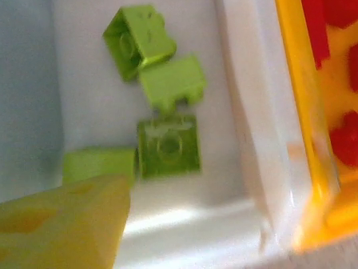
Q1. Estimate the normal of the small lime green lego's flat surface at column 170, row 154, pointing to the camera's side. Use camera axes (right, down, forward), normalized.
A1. (-0.06, 0.06, -1.00)

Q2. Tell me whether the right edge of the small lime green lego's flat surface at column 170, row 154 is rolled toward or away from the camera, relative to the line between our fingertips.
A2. Away.

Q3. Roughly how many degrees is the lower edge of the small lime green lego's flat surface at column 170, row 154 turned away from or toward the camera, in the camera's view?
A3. 7° away.

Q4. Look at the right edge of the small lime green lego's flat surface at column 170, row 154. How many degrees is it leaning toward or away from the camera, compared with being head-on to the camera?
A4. 5° toward.

